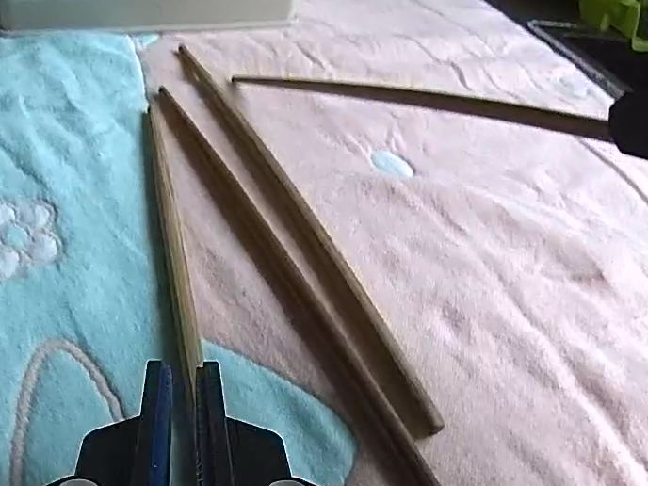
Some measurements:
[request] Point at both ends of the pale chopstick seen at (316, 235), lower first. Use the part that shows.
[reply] (439, 430) and (182, 45)
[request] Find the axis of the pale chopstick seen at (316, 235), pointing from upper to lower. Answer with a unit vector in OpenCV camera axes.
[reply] [0.47, 0.70, -0.53]
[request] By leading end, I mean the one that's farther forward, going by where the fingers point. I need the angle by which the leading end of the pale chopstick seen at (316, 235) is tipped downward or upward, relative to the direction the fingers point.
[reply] upward by 31 deg
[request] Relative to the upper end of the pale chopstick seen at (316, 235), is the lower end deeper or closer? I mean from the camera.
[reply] closer
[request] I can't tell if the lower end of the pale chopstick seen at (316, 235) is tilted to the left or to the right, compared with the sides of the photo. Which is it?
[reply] to the right
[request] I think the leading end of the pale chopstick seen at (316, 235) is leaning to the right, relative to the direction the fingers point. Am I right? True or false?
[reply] false
